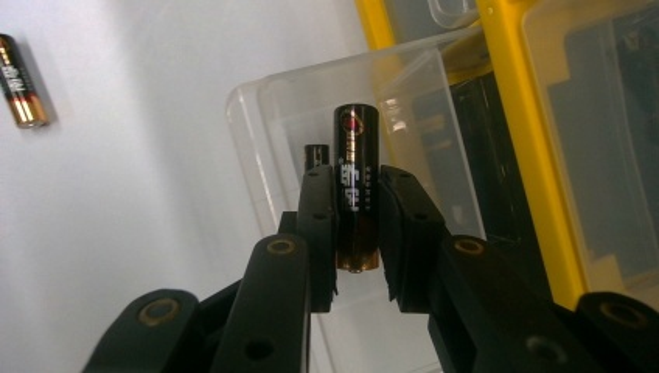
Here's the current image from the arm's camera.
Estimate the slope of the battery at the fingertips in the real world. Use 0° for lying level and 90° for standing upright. 4°
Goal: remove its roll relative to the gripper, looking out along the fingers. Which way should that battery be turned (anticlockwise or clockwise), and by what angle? Turn it 2° clockwise
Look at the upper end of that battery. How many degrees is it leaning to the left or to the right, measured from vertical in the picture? 2° left
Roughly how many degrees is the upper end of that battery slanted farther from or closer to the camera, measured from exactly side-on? 2° farther
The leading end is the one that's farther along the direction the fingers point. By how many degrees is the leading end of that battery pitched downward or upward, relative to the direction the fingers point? 70° up
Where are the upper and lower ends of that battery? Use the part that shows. 353,104 and 359,271
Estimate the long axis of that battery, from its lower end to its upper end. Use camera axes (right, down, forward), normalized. x=-0.03, y=-1.00, z=0.03
